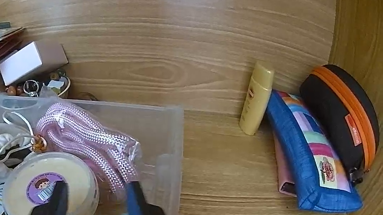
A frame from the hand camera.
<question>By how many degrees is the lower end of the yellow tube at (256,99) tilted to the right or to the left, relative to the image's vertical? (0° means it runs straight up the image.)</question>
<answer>15 degrees left</answer>
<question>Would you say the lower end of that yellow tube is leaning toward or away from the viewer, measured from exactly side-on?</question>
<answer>away</answer>
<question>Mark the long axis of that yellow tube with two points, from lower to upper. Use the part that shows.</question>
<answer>(246,134) and (265,63)</answer>
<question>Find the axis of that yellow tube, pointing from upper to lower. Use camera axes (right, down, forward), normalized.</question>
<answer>(-0.13, 0.85, 0.51)</answer>
